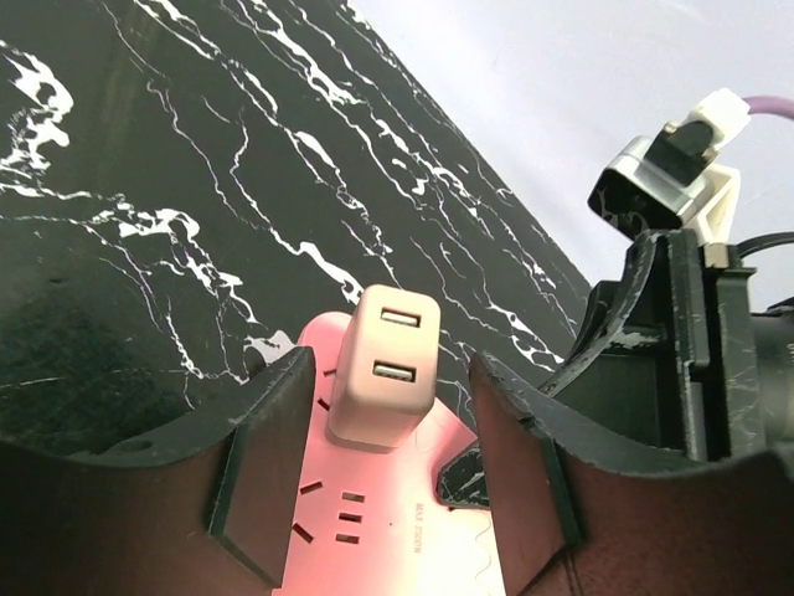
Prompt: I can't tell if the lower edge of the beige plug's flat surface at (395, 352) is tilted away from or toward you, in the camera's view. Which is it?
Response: toward

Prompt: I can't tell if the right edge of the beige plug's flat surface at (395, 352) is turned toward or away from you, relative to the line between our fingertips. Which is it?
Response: away

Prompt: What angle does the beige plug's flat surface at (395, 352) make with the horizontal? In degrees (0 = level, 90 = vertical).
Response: 24°

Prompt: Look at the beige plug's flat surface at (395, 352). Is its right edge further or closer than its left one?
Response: further

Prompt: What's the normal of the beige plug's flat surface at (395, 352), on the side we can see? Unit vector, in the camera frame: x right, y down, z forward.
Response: x=0.23, y=-0.44, z=-0.87

